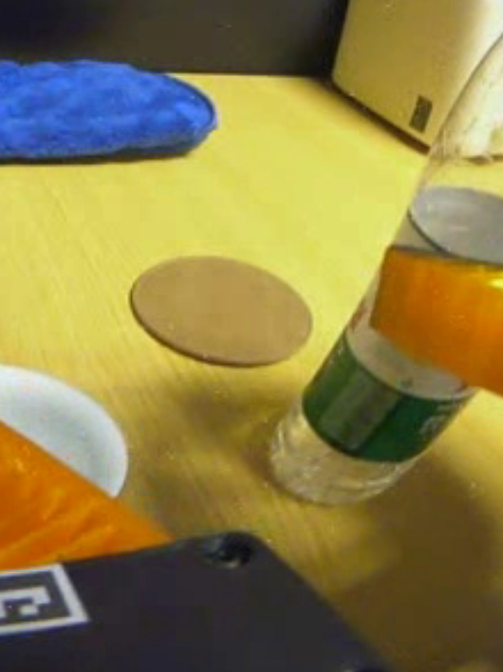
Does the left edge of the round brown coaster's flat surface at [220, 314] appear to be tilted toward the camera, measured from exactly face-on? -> Yes
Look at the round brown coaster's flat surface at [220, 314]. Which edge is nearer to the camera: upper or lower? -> The lower edge
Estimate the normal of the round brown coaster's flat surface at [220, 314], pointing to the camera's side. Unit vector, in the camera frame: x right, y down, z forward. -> x=0.33, y=-0.74, z=-0.59
